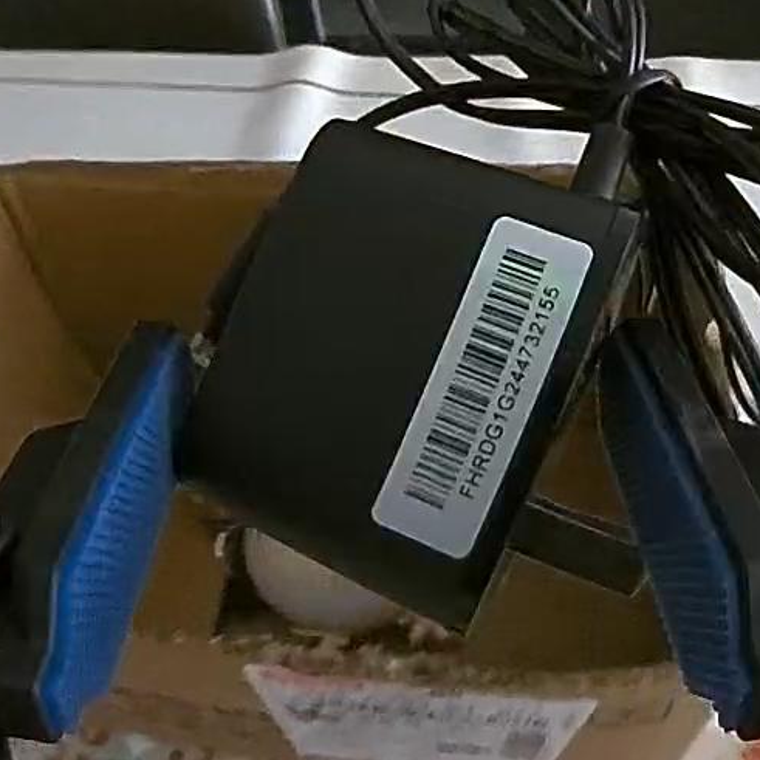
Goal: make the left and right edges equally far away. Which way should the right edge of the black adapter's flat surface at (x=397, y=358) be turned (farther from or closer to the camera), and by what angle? Turn it 16 deg farther from the camera
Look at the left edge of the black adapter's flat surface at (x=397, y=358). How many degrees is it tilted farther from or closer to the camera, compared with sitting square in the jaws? 16 deg farther
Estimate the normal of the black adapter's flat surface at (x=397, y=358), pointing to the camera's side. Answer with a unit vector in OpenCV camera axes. [-0.29, -0.10, -0.95]
